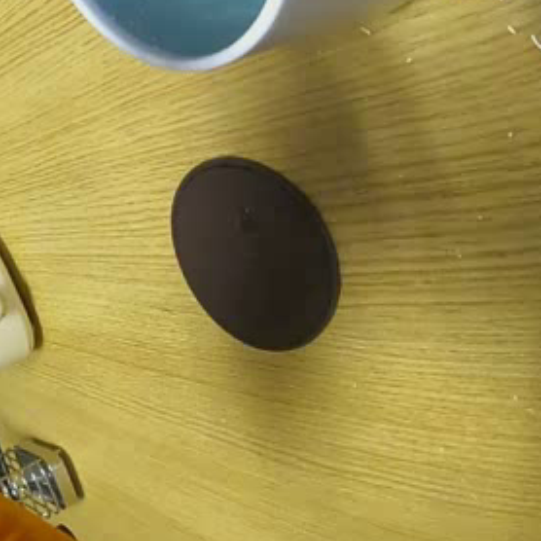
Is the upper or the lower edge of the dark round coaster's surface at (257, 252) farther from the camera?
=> Lower.
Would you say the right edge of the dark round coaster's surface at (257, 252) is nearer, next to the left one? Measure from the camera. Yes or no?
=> Yes.
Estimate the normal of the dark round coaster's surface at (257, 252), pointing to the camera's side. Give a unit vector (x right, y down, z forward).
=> [-0.57, 0.41, -0.71]
